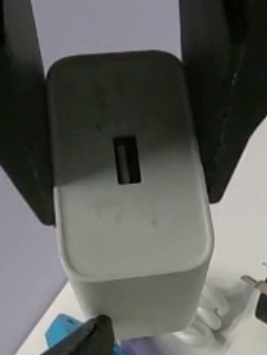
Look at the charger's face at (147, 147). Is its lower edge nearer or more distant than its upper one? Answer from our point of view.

Nearer

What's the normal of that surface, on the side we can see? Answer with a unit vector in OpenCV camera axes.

(-0.03, -0.50, -0.87)

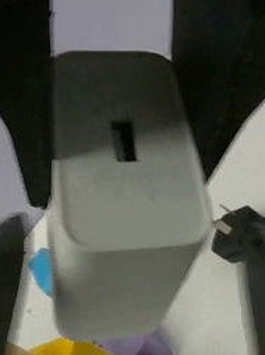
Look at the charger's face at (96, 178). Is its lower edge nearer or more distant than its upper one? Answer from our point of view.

Nearer

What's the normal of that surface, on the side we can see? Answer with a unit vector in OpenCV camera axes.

(0.12, -0.55, -0.82)

